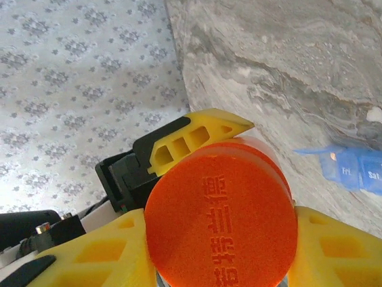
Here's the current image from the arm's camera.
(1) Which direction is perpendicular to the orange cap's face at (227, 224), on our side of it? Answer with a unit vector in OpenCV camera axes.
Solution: x=-0.22, y=0.11, z=-0.97
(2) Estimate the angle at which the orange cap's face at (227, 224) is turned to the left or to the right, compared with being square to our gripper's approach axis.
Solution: to the left by 7°
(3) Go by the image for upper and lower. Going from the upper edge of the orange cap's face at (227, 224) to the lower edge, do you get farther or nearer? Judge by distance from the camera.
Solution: farther
